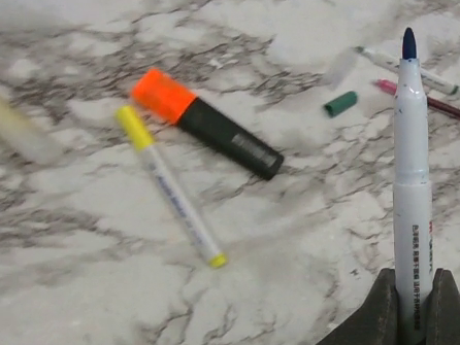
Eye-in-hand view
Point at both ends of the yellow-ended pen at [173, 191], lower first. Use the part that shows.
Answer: [220, 266] and [121, 107]
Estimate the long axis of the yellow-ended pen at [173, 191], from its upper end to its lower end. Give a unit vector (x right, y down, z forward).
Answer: [0.47, 0.86, -0.22]
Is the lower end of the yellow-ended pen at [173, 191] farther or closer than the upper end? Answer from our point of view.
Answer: closer
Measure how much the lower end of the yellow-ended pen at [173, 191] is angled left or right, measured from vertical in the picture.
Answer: 32° right
